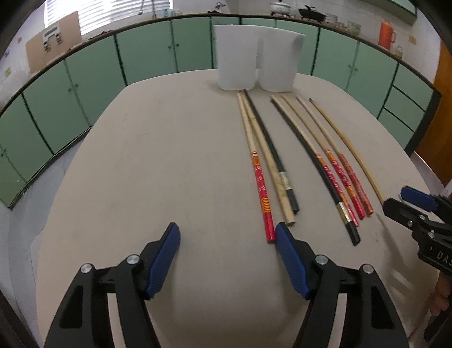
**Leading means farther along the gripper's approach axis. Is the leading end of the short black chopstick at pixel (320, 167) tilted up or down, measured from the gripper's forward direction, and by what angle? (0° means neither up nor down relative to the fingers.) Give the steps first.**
Ends: upper (270, 96); lower (356, 245)
Axis, lower to upper (right, down, forward): (-0.12, -0.74, 0.66)
Fingers: (0.00, -0.21, 0.98)
Result: 36 deg up

